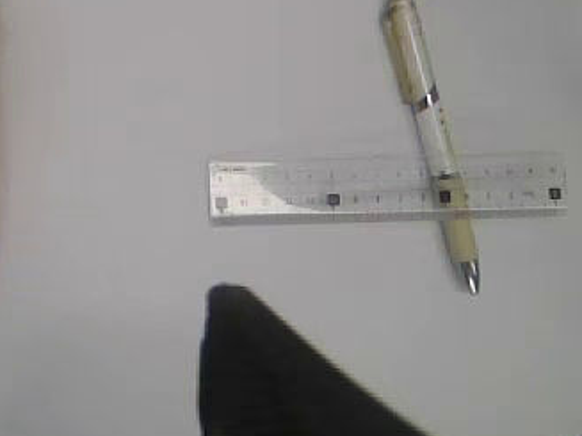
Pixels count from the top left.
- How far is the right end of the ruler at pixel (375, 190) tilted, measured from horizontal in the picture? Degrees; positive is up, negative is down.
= 1
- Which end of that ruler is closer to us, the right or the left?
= left
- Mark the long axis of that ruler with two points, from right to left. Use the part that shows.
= (566, 187) and (209, 193)
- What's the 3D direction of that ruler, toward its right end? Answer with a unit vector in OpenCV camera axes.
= x=0.91, y=-0.04, z=0.42
